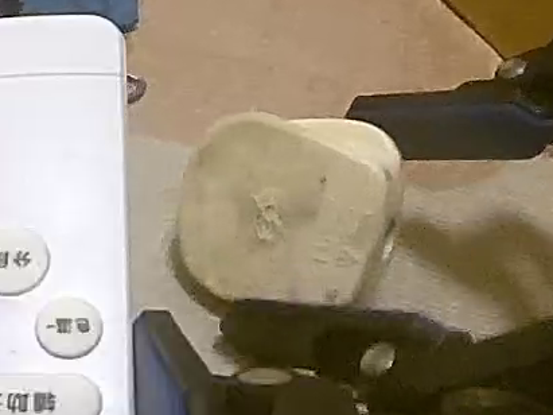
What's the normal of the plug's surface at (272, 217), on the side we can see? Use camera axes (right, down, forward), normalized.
x=-0.35, y=0.05, z=-0.93
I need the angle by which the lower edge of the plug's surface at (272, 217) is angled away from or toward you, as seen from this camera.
4 degrees away from me.
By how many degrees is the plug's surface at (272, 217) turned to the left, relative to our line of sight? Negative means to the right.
21
